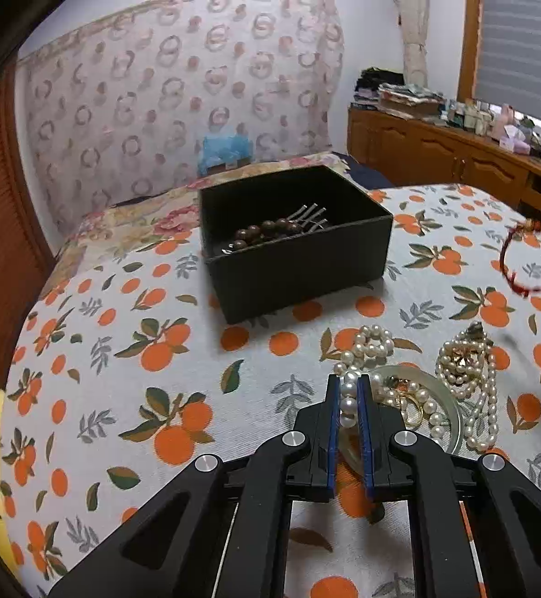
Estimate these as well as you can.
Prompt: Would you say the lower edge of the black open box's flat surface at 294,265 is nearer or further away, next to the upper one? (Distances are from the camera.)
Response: Further away.

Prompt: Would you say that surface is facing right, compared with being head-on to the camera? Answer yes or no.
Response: Yes.

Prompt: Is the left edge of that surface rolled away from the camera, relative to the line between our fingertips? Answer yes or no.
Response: No.

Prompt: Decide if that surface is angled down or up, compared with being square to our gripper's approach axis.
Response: Down.

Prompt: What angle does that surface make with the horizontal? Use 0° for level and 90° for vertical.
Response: 89 degrees.

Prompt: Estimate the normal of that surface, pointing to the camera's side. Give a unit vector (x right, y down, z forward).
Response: x=0.28, y=0.65, z=-0.71

